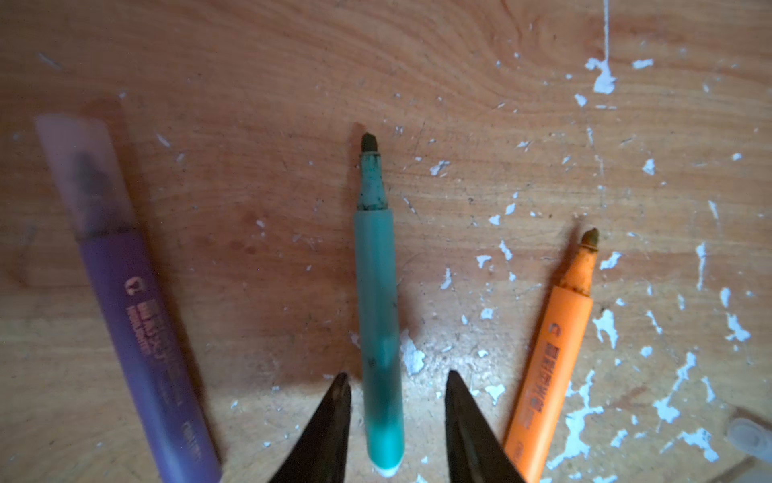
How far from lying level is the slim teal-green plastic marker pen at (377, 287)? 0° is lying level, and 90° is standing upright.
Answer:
2°
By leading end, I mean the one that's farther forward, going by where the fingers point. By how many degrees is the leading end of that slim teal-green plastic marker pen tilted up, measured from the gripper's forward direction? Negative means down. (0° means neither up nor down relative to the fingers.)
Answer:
67
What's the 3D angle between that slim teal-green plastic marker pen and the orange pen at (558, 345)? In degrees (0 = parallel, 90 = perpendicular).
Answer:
19°
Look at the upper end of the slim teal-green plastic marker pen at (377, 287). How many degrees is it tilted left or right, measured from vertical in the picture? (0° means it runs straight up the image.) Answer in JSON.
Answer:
{"direction": "left", "degrees": 3}
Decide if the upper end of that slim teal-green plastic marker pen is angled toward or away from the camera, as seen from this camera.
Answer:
toward
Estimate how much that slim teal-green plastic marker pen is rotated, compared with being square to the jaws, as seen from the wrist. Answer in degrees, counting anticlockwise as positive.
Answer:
3
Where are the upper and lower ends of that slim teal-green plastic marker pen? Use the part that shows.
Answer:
(370, 133) and (387, 477)
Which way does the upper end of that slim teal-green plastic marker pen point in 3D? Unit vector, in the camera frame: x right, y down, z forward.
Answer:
x=-0.05, y=-0.99, z=-0.10
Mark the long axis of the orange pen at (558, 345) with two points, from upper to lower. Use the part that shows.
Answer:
(593, 228) and (518, 476)
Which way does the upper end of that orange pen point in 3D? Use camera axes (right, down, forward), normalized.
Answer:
x=0.29, y=-0.96, z=-0.07
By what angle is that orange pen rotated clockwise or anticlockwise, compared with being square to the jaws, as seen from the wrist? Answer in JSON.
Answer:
{"direction": "clockwise", "degrees": 18}
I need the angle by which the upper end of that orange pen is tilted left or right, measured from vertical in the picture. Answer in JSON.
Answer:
{"direction": "right", "degrees": 17}
